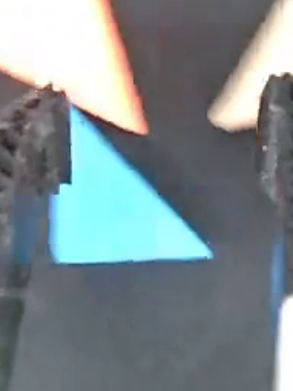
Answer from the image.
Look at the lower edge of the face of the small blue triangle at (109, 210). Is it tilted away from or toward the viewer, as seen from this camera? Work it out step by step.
Normal (right, down, forward): x=0.14, y=0.32, z=-0.94
Result: away from the viewer
